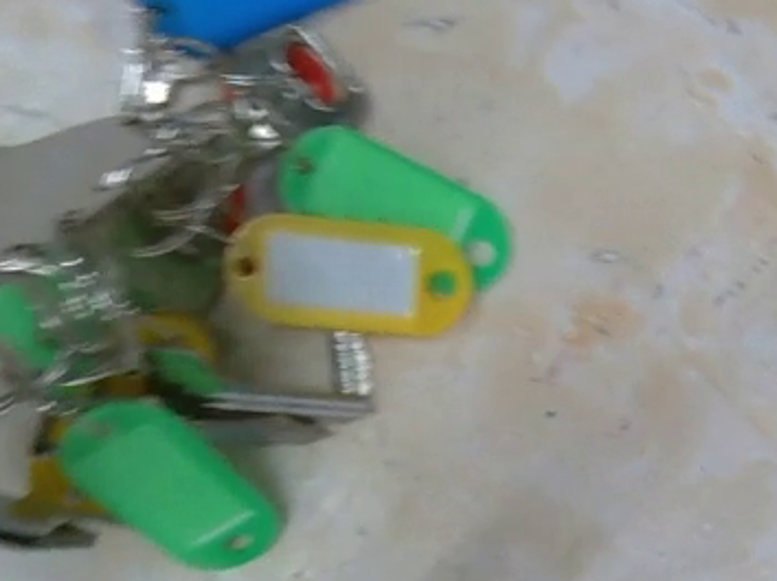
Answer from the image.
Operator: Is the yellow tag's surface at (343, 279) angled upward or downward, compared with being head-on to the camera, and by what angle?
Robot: 3 deg up
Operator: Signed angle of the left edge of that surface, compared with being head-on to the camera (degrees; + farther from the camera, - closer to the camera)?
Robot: 7
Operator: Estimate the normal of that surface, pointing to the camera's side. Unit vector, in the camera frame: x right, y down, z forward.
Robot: [-0.07, -0.04, -1.00]
